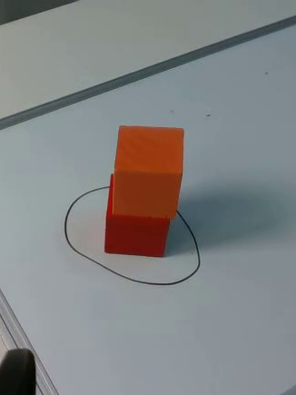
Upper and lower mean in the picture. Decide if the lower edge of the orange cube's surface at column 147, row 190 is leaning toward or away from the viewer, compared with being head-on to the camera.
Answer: Away from the viewer.
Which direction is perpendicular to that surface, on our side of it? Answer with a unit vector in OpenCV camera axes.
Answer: (-0.04, 0.71, -0.71)
